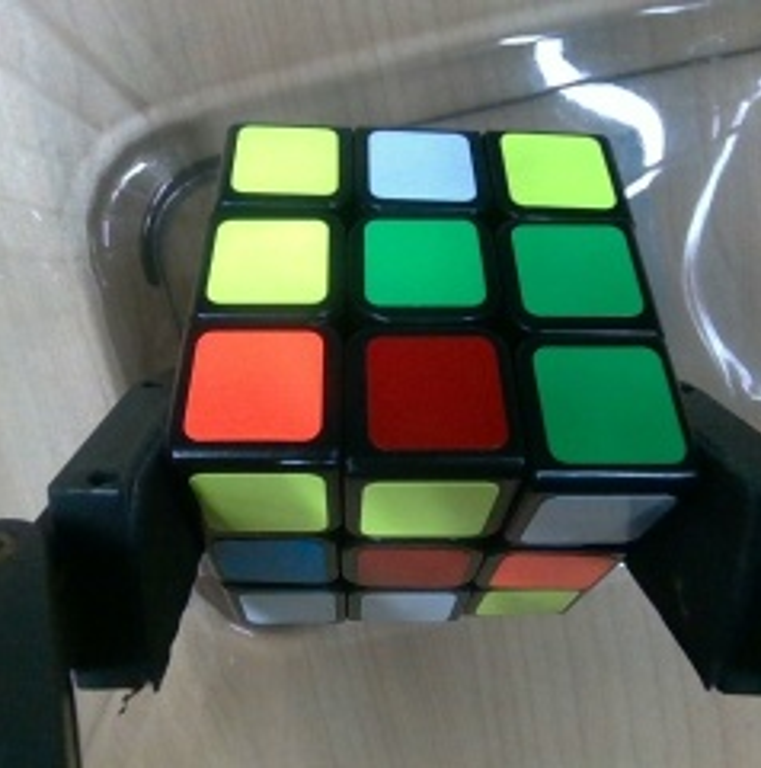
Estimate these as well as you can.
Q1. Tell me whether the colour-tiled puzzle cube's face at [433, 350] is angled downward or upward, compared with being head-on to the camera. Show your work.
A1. Normal (right, down, forward): x=0.06, y=-0.50, z=-0.86
Result: up

